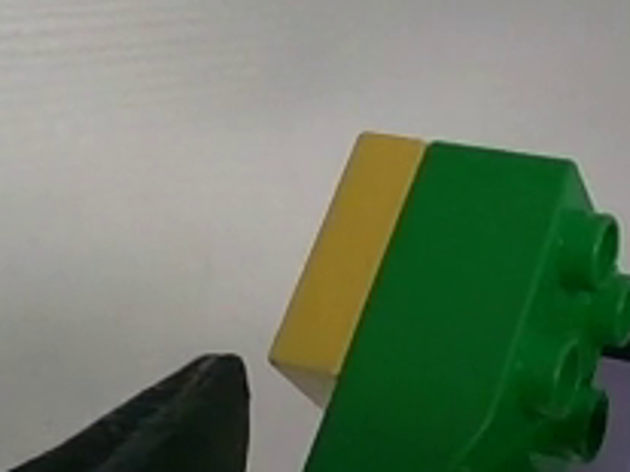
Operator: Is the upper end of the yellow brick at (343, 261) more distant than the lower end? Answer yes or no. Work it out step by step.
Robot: Ends: upper (395, 131); lower (290, 393)
Axis, lower to upper (right, down, forward): (0.36, -0.89, 0.29)
Result: Yes
